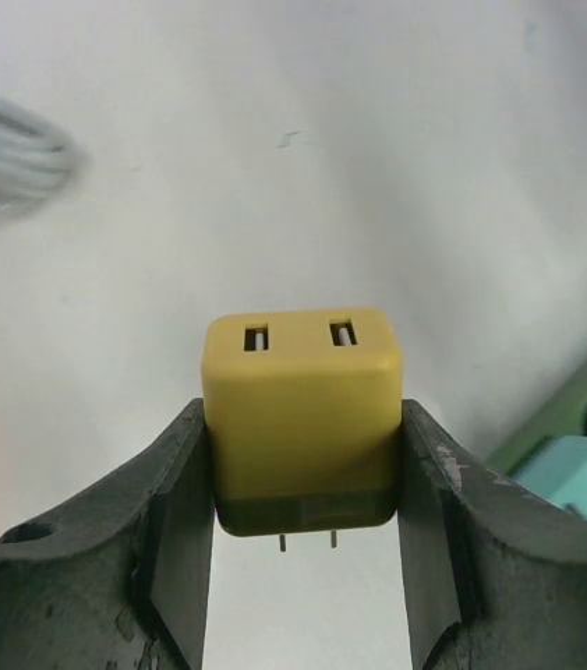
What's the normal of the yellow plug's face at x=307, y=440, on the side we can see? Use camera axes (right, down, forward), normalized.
[0.02, 0.38, -0.92]
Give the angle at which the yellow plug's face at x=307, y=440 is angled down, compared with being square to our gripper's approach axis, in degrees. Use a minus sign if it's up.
-28
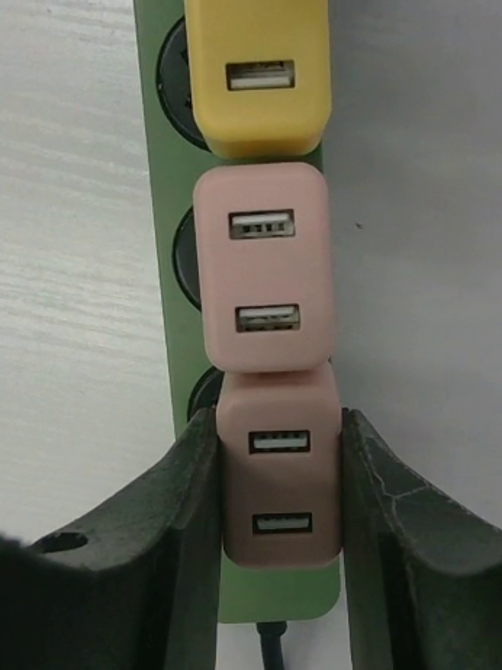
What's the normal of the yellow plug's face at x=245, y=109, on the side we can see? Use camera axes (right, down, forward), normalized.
[-0.02, 0.20, -0.98]
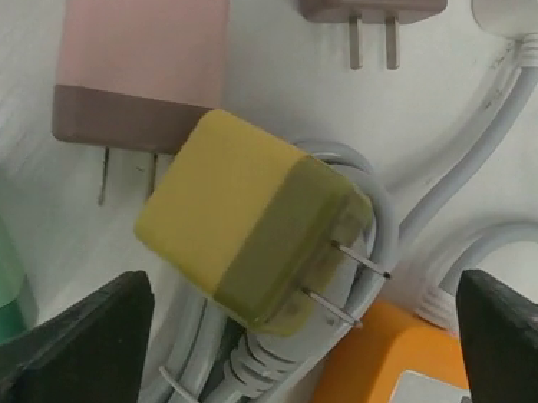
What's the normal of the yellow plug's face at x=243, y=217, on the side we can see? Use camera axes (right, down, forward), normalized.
[-0.27, -0.19, -0.94]
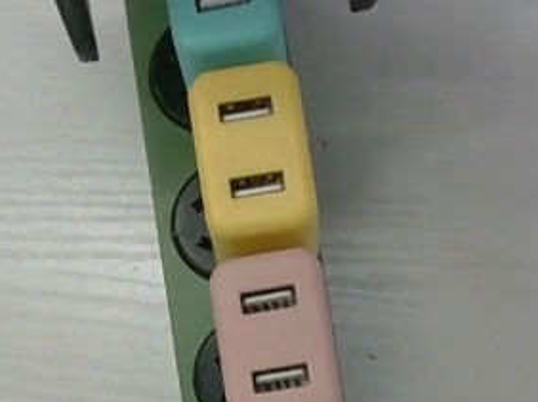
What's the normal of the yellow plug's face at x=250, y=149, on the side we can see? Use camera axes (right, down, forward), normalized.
[-0.04, -0.34, -0.94]
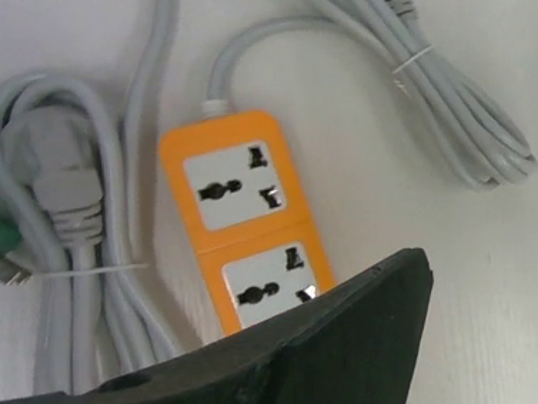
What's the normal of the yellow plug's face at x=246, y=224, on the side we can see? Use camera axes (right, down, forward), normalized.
[-0.05, -0.09, -1.00]
